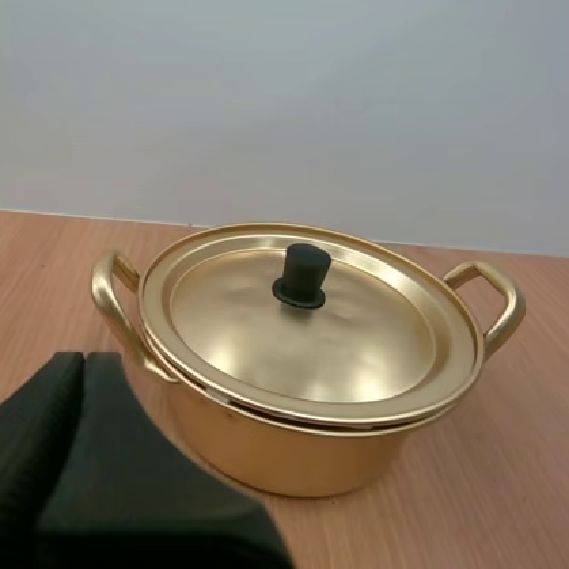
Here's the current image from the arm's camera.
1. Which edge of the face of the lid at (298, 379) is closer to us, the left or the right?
The left edge
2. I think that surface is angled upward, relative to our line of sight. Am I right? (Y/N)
Y
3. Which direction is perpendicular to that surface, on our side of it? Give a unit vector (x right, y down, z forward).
[0.14, -0.83, -0.54]
